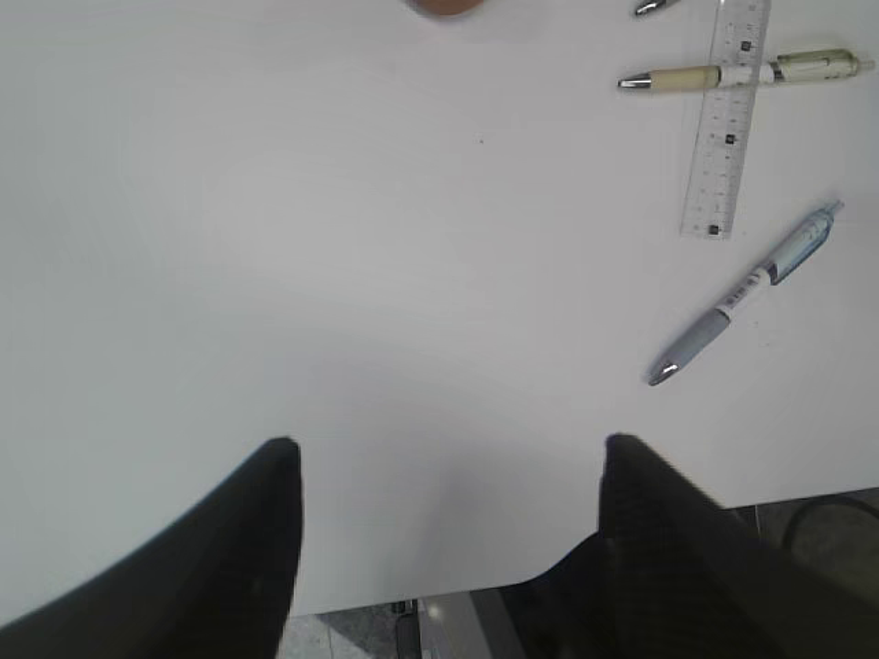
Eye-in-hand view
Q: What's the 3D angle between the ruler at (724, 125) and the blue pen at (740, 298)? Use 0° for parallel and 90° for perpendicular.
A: 38°
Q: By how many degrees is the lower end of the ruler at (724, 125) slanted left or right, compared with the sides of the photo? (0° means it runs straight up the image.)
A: left by 11°
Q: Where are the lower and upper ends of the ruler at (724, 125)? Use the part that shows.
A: (701, 238) and (749, 0)
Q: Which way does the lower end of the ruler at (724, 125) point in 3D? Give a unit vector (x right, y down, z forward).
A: [-0.19, 0.98, 0.04]
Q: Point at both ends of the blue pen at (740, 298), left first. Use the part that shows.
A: (648, 381) and (844, 205)
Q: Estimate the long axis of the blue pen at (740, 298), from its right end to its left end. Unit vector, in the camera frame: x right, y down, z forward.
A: [-0.75, 0.66, -0.05]
